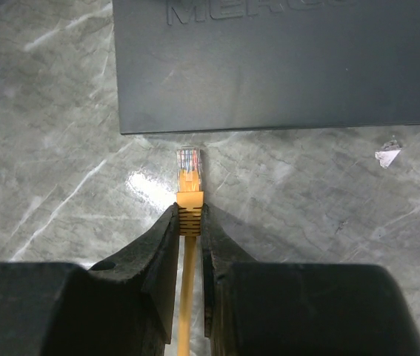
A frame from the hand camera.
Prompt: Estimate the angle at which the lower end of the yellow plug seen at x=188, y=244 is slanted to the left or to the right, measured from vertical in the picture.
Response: left by 2°

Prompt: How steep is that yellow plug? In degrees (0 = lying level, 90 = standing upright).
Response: 2°

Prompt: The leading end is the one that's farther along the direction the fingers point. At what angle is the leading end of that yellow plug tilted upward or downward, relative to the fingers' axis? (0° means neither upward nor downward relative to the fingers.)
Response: up by 45°

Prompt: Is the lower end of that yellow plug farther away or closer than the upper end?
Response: farther away

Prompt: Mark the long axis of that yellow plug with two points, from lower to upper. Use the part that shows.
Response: x=184, y=355 and x=192, y=147

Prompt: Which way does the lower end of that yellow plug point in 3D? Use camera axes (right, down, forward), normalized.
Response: (-0.05, 0.99, 0.10)

